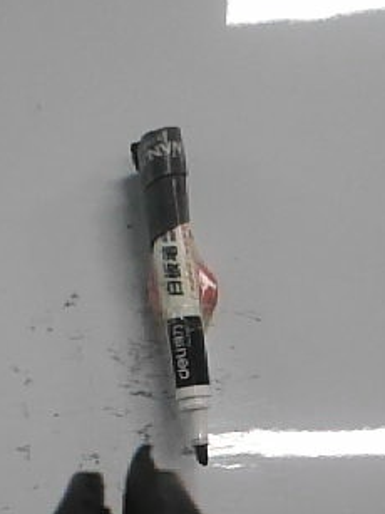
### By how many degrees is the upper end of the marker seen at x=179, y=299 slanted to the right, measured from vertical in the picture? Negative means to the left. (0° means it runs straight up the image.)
-7

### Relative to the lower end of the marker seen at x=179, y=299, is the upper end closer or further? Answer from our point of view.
Further

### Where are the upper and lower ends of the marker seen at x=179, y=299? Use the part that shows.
x=158, y=129 and x=200, y=465

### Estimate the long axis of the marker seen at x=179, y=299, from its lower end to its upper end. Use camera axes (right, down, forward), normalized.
[-0.13, -0.96, 0.24]

